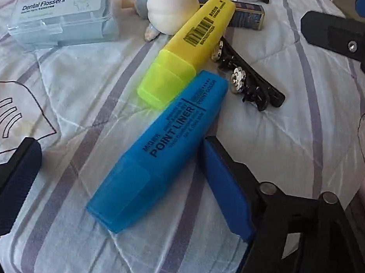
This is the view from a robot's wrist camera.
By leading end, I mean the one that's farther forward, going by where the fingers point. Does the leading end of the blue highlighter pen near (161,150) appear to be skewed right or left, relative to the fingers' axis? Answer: Right.
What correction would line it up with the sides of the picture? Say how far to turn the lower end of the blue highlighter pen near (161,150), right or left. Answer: Turn it 38° right.
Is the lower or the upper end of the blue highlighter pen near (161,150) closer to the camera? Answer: The lower end.
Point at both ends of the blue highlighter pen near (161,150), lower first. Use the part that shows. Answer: (100,222) and (217,73)
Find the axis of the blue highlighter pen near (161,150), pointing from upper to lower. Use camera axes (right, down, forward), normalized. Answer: (-0.50, 0.70, -0.50)
